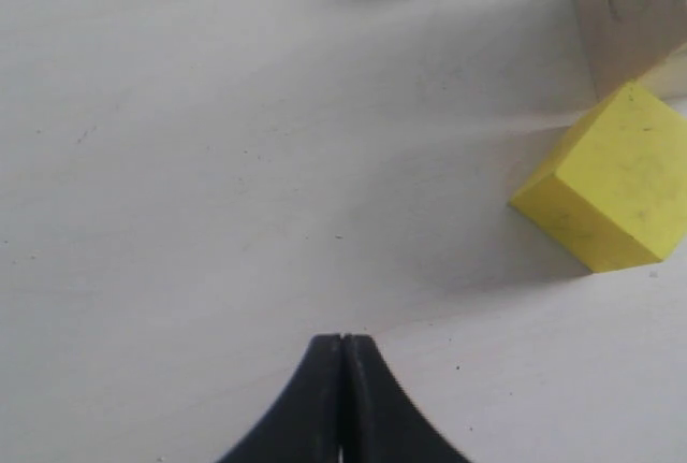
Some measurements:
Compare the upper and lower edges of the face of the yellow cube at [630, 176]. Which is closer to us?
The lower edge

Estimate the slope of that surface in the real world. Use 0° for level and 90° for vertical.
1°

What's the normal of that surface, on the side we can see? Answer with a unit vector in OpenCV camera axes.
(0.02, -0.17, -0.99)

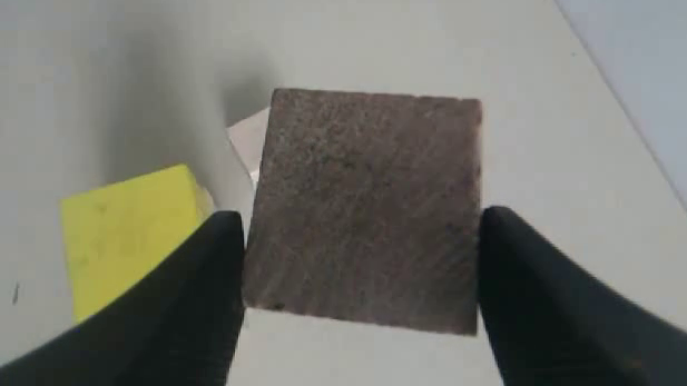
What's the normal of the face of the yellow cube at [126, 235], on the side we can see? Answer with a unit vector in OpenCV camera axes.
(0.06, -0.31, -0.95)

